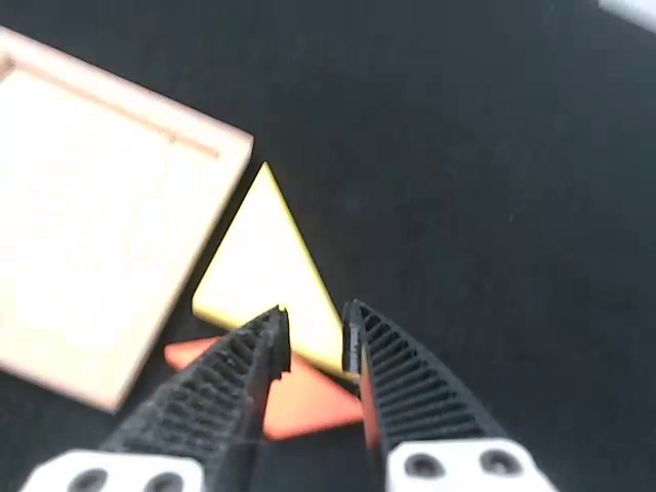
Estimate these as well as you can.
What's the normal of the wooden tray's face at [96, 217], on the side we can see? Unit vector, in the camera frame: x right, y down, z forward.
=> x=0.24, y=-0.40, z=-0.89
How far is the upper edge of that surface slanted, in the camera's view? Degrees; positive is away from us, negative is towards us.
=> 27
